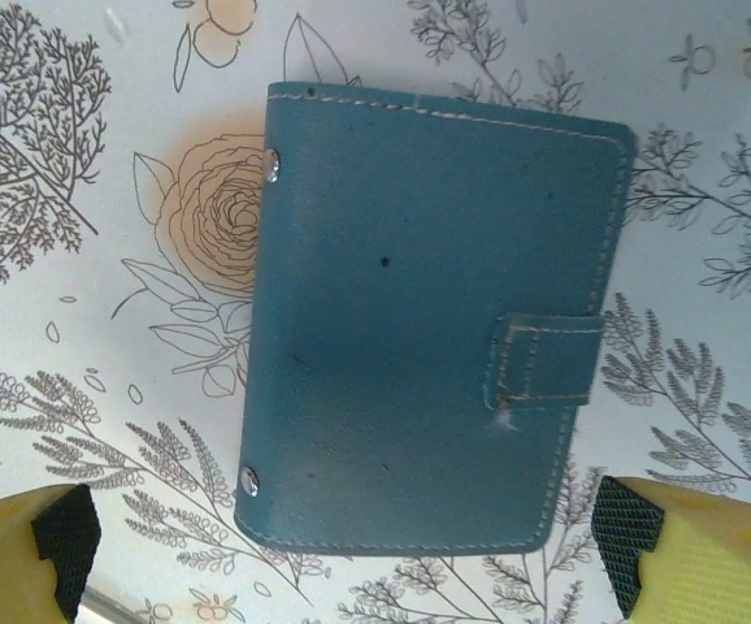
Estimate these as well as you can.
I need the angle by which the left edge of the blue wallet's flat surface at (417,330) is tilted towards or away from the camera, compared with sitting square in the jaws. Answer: 5° towards the camera
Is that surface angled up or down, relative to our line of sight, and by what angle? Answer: 16° down
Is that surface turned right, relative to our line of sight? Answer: yes
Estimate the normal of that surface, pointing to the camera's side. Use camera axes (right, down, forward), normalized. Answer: x=0.17, y=0.24, z=-0.96
